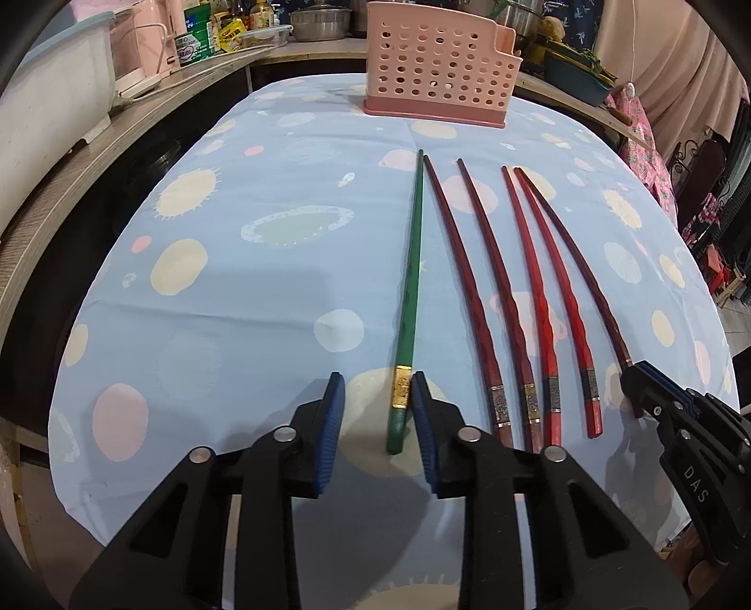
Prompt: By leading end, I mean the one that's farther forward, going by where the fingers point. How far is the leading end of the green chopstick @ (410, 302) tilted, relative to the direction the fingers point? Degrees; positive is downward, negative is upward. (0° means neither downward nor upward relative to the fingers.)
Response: -43

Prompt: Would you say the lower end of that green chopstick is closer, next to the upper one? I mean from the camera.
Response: yes

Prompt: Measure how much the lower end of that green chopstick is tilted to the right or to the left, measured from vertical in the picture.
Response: to the left by 5 deg

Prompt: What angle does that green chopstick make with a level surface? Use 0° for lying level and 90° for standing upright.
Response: 0 deg

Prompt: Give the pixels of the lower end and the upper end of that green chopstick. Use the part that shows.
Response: (392, 454) and (421, 149)

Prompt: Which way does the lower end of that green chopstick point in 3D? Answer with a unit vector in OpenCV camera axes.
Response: (-0.14, 0.85, -0.51)

